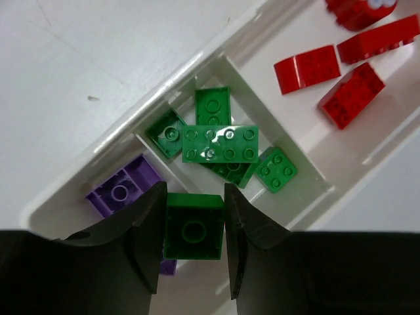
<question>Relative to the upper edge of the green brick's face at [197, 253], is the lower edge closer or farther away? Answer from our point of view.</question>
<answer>Farther away.</answer>
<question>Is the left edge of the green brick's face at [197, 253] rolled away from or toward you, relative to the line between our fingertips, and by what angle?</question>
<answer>Toward me by 5°.</answer>
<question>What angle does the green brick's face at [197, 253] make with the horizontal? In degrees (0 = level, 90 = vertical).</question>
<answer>4°.</answer>
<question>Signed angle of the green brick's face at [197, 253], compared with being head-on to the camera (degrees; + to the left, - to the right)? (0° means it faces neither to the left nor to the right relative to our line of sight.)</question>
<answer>-3</answer>
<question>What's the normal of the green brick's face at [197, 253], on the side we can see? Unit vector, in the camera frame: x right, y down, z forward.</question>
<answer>x=0.09, y=0.13, z=-0.99</answer>
